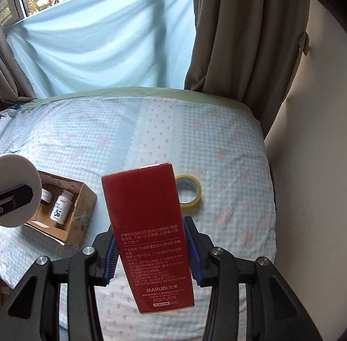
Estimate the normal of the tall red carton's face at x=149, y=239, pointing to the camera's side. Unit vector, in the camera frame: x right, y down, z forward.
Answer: [0.08, -0.07, -0.99]
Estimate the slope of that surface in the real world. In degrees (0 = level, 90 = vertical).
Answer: 24°
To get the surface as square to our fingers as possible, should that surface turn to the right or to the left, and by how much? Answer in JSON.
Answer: {"turn": "right", "degrees": 4}
